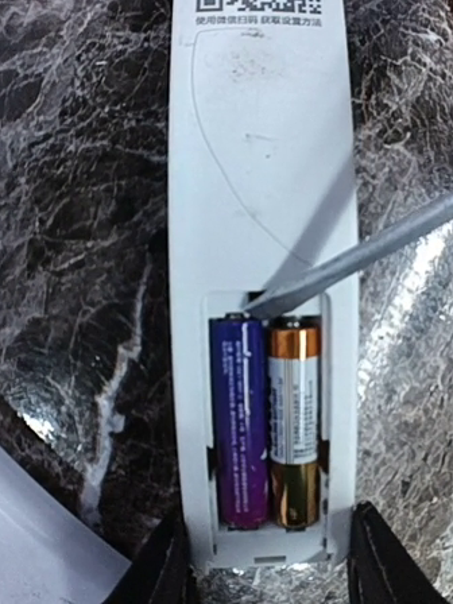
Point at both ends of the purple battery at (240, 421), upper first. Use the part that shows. (236, 315) and (245, 528)
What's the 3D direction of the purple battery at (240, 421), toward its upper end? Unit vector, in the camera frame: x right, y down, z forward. [-0.04, -0.99, -0.10]
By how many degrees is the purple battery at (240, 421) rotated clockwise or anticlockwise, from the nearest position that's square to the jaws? anticlockwise by 1 degree
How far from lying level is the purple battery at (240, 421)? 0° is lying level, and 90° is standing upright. 2 degrees
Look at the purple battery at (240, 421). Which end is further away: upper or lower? the lower end
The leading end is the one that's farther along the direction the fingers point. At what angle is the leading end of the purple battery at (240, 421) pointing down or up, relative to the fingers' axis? up by 69 degrees
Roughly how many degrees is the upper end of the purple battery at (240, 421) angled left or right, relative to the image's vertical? left by 3 degrees
